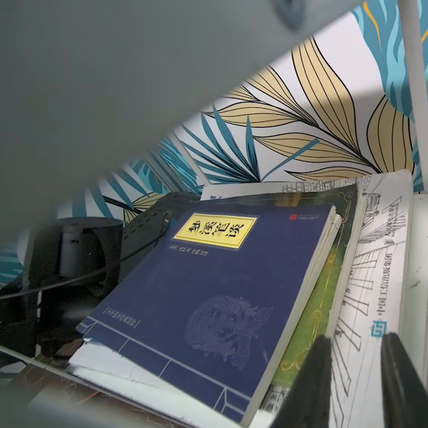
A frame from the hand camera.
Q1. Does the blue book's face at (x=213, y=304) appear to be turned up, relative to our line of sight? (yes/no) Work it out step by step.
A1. Normal (right, down, forward): [-0.57, -0.69, -0.44]
Result: yes

